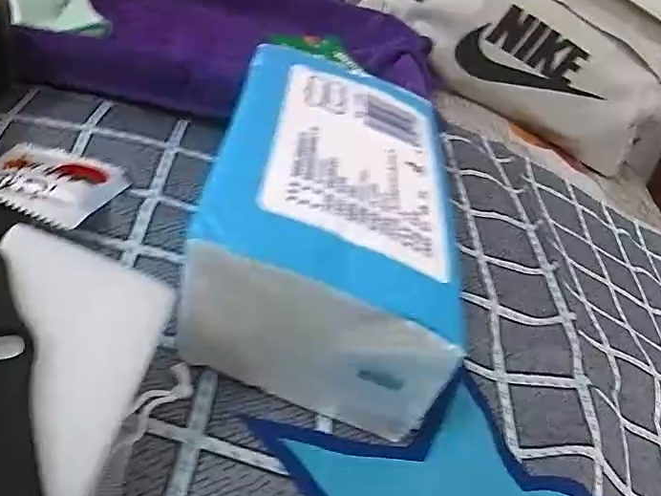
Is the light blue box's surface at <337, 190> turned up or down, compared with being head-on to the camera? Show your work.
Normal (right, down, forward): (0.32, -0.71, -0.62)
Result: up
